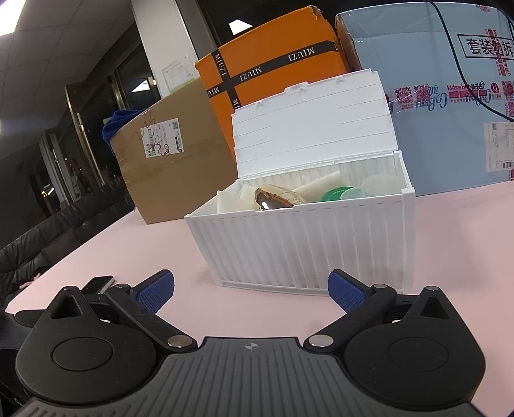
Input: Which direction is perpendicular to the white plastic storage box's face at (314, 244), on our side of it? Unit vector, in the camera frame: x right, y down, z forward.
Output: [-0.46, 0.45, -0.77]
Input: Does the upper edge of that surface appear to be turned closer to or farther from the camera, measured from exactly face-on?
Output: closer to the camera
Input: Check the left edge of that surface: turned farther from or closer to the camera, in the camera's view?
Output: farther from the camera
